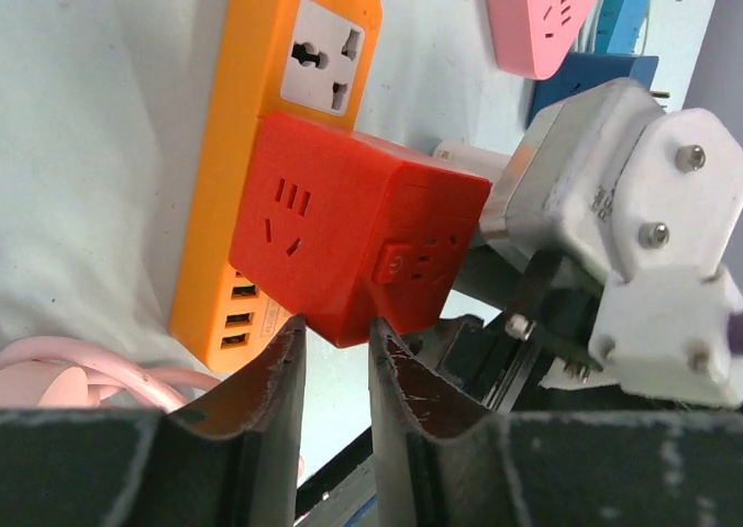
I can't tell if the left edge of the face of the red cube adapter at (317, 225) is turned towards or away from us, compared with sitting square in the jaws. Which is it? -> Away.
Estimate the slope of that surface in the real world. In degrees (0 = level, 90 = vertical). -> 84°.
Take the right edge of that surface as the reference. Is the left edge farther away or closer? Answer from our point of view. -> Farther away.
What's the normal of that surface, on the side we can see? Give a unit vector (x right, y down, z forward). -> x=-0.58, y=0.05, z=-0.82
